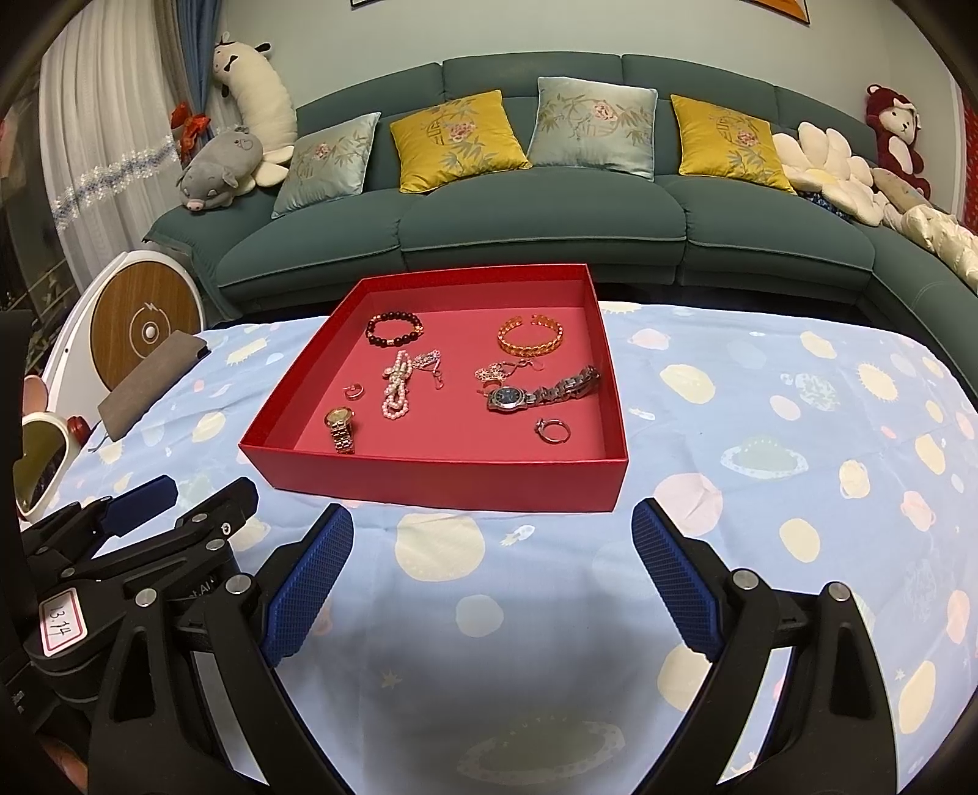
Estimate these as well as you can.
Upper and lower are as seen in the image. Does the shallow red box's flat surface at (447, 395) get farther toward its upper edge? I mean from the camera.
yes
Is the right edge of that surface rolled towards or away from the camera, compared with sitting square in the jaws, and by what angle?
7 deg towards
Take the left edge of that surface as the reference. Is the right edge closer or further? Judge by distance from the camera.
closer
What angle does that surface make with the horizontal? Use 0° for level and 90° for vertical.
0 deg
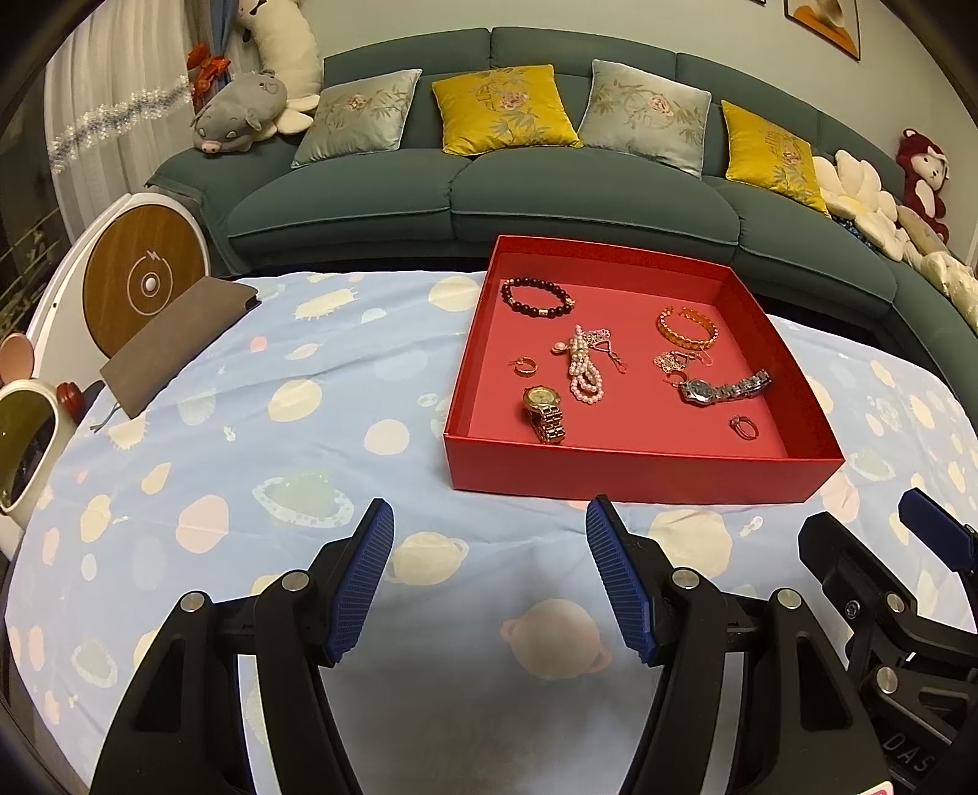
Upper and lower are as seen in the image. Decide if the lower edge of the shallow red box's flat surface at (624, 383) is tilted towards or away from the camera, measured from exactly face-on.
towards
